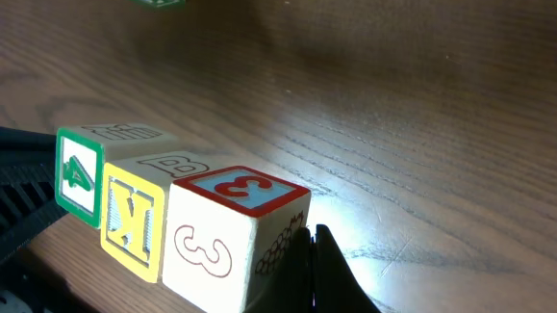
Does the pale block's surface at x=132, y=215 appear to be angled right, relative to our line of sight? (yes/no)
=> no
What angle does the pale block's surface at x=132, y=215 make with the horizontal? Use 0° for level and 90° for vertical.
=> 8 degrees
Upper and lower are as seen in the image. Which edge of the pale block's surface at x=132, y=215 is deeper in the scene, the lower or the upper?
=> lower
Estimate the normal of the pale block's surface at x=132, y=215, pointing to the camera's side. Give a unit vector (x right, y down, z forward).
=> [-0.55, 0.08, -0.83]
